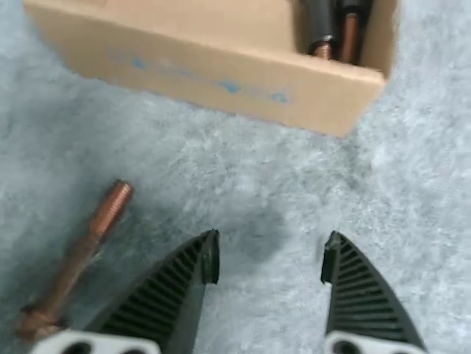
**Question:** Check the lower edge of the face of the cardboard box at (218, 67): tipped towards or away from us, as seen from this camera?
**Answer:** Away.

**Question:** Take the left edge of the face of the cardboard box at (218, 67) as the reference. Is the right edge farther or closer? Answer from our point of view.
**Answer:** Closer.

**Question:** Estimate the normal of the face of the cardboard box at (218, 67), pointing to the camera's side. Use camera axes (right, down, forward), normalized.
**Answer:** [-0.26, 0.92, -0.31]

